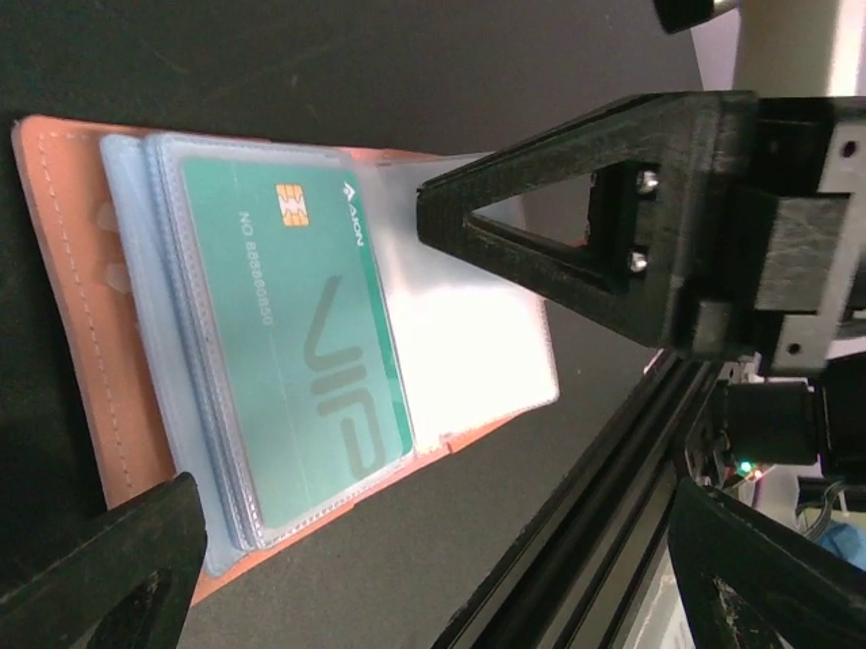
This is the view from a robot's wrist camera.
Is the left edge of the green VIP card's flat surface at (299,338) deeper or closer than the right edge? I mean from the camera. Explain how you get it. Normal (right, down, forward): (0.78, -0.13, -0.62)
Result: Closer
